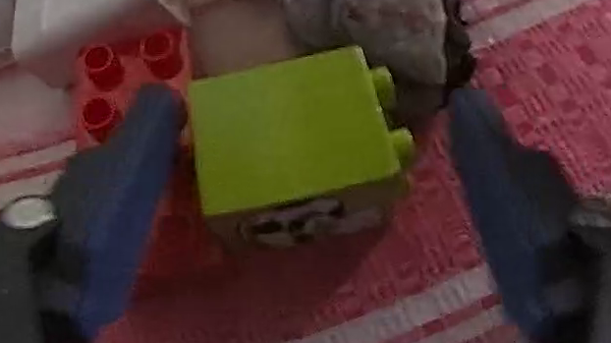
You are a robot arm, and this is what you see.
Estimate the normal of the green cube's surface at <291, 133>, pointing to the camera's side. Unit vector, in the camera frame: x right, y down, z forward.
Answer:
x=-0.08, y=-0.36, z=-0.93
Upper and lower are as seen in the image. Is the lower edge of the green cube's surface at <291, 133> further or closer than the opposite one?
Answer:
Closer.
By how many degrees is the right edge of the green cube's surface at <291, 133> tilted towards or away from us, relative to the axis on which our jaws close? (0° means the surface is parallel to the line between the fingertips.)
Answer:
5 deg towards.
